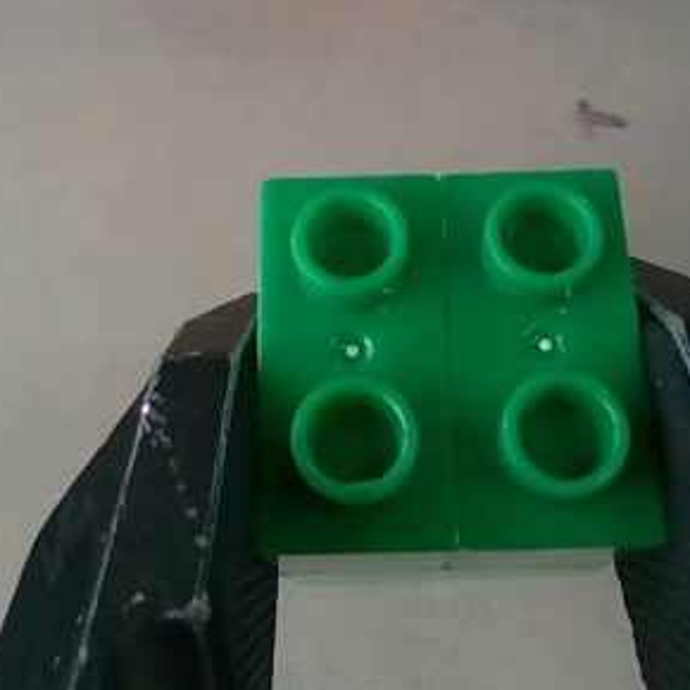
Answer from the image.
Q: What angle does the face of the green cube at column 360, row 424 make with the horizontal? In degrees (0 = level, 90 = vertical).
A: 10°
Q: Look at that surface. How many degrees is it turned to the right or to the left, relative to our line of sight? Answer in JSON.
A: {"direction": "left", "degrees": 5}
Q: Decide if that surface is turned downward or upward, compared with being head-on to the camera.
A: Up
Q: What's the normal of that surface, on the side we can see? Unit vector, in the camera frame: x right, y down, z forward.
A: (-0.10, -0.25, -0.96)
